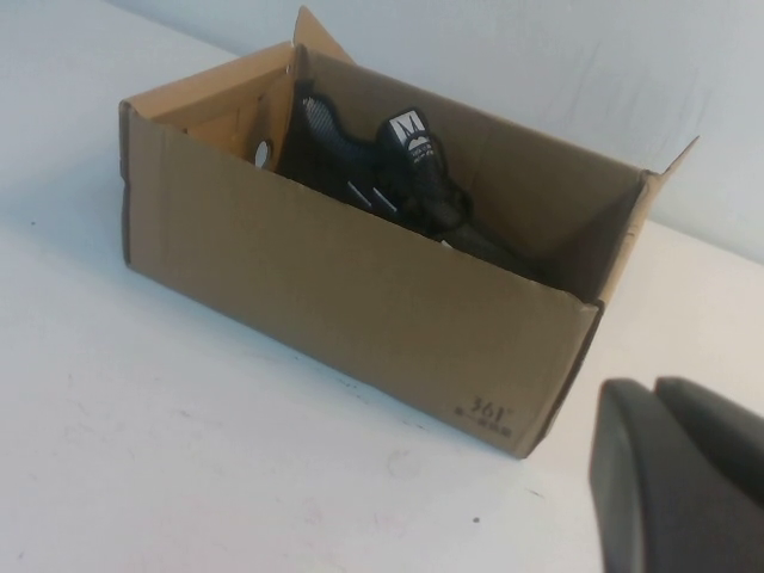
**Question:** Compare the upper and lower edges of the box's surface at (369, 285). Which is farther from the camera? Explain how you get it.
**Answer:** Normal (right, down, forward): x=-0.45, y=0.48, z=-0.75
Result: the lower edge

